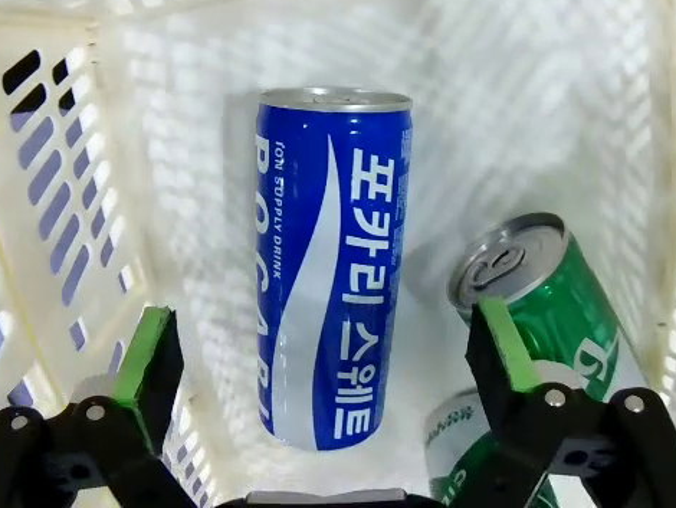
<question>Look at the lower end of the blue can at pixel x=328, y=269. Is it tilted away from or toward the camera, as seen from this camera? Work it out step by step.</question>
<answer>Ends: lower x=316, y=450; upper x=340, y=87
Axis, upper to lower (right, down, forward): x=-0.07, y=0.93, z=0.37
Result: away</answer>
